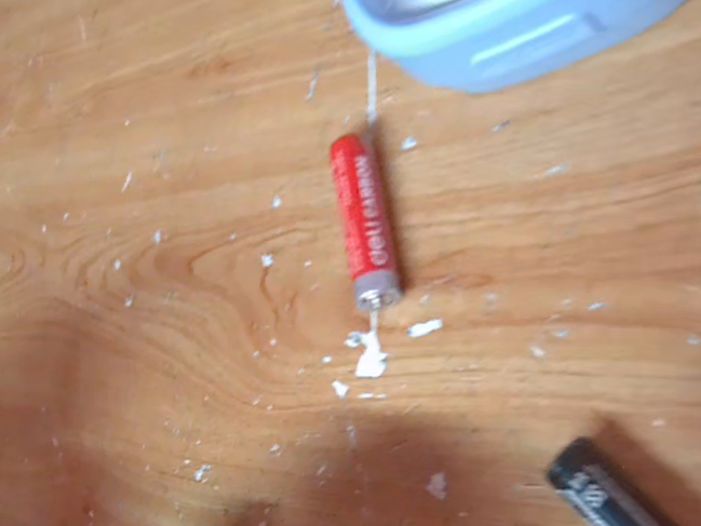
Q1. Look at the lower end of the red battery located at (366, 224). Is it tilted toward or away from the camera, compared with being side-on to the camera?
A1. Toward the camera.

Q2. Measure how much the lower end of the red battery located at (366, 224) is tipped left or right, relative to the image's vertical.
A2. 12 degrees right.

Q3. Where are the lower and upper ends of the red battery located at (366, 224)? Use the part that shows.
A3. (383, 308) and (347, 134)

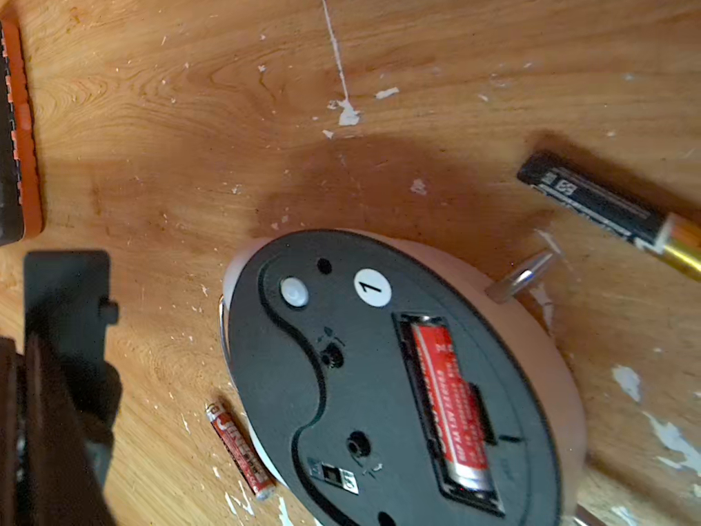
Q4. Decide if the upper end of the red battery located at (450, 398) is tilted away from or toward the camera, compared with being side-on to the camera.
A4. Toward the camera.

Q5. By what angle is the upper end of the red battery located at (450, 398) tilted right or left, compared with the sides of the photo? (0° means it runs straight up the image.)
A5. 15 degrees left.

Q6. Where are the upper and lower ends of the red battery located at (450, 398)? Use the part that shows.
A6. (428, 317) and (476, 492)

